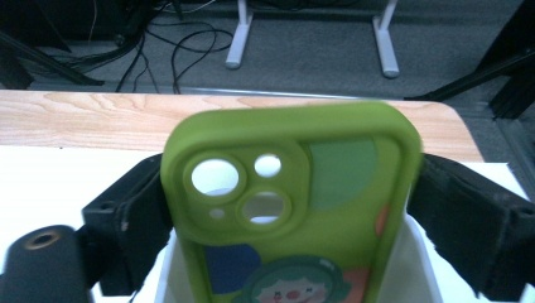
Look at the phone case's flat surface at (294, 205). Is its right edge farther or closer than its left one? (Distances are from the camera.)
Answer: Farther.
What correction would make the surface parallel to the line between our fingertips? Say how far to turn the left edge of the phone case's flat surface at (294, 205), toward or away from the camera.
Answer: Turn it 4° away from the camera.
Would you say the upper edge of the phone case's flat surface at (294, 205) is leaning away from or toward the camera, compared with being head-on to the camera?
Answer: Toward.
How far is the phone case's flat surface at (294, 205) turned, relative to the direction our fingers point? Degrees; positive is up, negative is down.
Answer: -11
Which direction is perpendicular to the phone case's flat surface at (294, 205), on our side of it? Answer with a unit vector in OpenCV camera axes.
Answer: [0.08, 0.48, -0.87]
